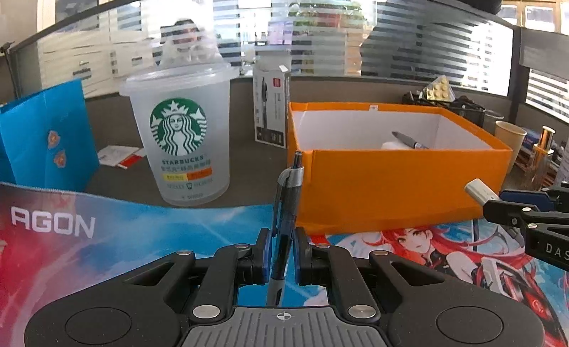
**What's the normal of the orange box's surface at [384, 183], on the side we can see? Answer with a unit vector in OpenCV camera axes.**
(0.00, 0.44, -0.90)

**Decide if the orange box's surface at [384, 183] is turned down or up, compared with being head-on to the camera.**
Down

